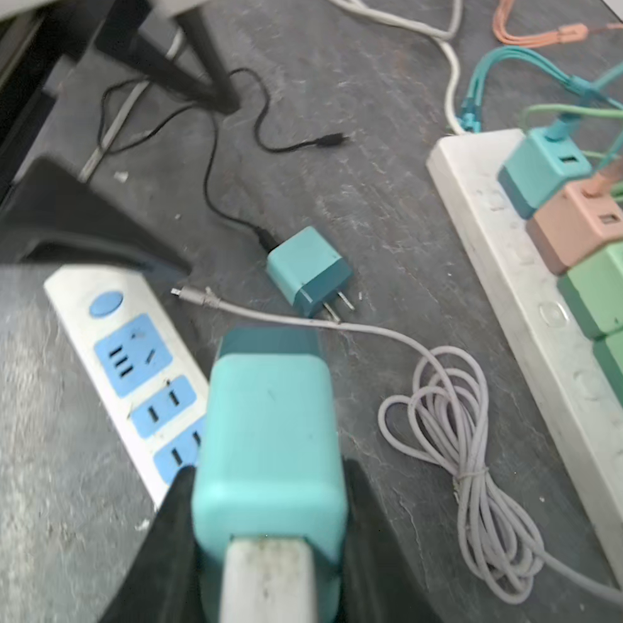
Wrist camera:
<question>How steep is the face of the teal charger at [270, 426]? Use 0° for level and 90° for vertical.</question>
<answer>32 degrees</answer>
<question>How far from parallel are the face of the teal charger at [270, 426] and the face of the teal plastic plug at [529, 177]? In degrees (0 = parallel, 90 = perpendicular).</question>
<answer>87 degrees</answer>
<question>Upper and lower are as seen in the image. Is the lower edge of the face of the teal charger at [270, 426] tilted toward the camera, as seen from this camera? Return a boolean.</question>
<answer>true</answer>
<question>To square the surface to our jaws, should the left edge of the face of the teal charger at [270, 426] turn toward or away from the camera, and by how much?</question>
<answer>0 degrees</answer>
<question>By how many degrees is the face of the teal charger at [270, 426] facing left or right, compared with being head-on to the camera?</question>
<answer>right by 1 degree</answer>
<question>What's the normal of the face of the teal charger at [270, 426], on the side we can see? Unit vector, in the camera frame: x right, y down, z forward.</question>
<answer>(0.06, -0.80, -0.60)</answer>
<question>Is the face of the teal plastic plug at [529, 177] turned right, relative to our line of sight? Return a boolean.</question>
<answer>false</answer>
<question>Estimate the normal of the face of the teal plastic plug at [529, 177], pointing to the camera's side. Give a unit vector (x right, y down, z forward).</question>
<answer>(-0.95, 0.18, -0.26)</answer>
